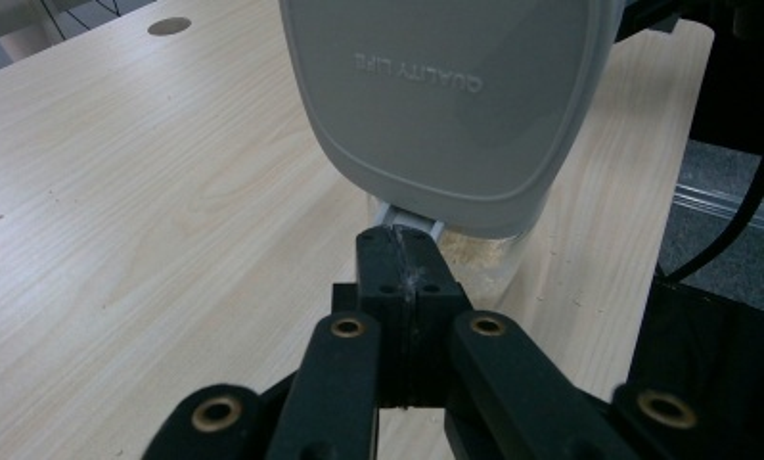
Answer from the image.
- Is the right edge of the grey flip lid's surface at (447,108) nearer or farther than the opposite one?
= Nearer.
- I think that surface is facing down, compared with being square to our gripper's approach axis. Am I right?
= Yep.
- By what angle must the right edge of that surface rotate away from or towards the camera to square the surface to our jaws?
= Turn it away from the camera by 30 degrees.
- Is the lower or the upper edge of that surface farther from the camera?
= Lower.
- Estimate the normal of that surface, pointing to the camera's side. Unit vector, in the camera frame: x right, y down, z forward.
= [-0.47, 0.66, -0.59]
